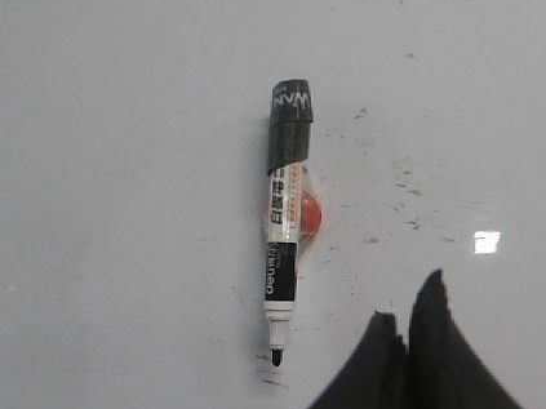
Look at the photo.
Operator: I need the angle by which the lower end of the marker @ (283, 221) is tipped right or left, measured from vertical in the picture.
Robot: left by 3 degrees
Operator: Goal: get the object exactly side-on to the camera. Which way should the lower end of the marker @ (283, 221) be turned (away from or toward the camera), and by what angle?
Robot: turn it away from the camera by 3 degrees
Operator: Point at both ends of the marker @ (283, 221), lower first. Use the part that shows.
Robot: (275, 365) and (291, 79)
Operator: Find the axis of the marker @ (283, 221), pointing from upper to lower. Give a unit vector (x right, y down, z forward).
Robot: (-0.06, 1.00, -0.08)
